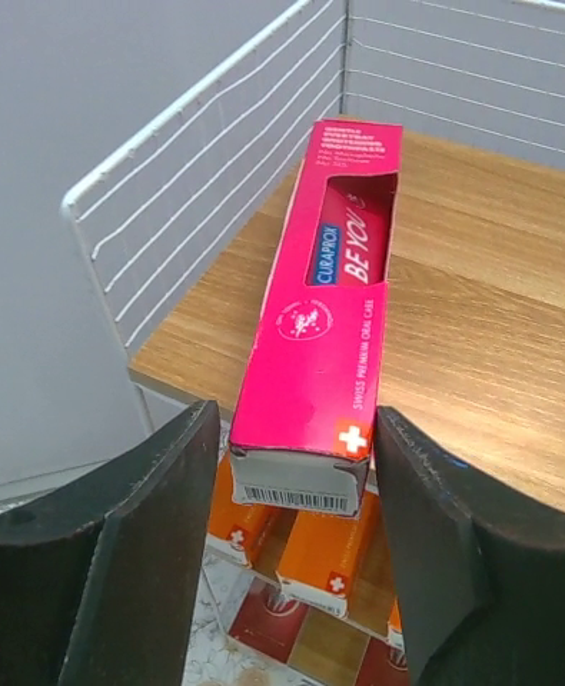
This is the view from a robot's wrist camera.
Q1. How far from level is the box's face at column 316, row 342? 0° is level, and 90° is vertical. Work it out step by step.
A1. Normal (right, down, forward): x=-0.07, y=-0.66, z=-0.75
Up: x=-0.01, y=-0.63, z=-0.78
Result: 4 degrees

